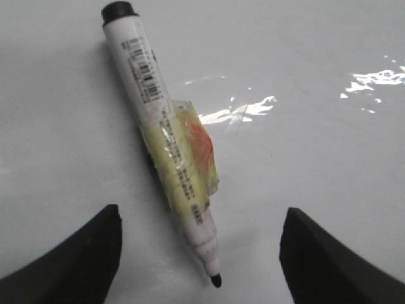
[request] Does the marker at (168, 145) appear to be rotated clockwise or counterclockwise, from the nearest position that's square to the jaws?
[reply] counterclockwise
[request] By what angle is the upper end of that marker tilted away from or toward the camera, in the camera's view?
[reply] 11° toward
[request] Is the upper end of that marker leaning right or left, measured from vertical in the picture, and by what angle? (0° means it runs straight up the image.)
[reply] 20° left
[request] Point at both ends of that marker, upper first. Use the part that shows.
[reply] (114, 2) and (220, 286)
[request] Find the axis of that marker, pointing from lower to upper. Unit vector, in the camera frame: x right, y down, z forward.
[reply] x=-0.33, y=-0.92, z=-0.21
